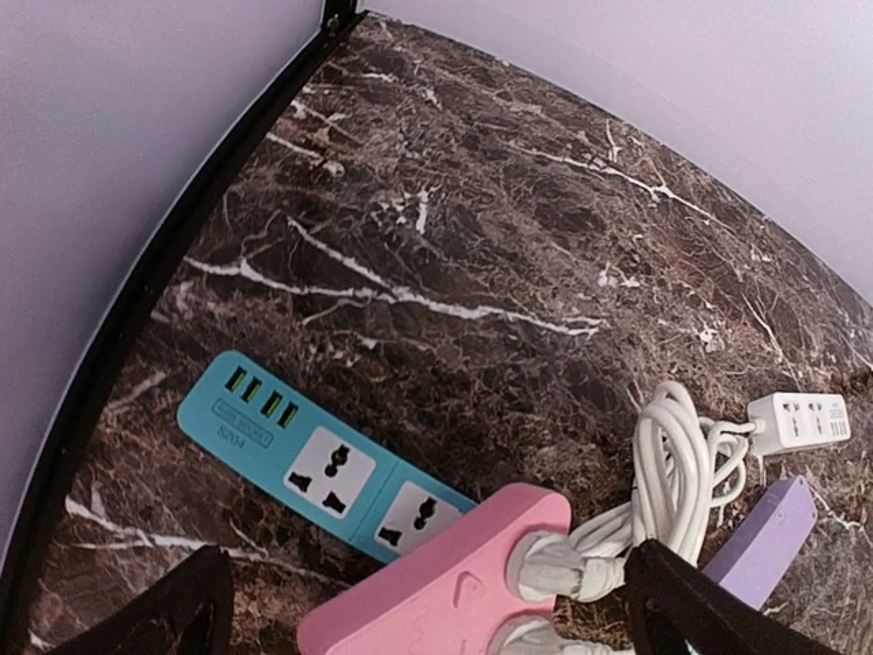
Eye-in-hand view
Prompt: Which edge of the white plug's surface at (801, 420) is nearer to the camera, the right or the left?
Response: left

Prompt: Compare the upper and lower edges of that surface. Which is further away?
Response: upper

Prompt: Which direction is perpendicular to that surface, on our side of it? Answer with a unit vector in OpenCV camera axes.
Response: (0.28, -0.39, -0.88)

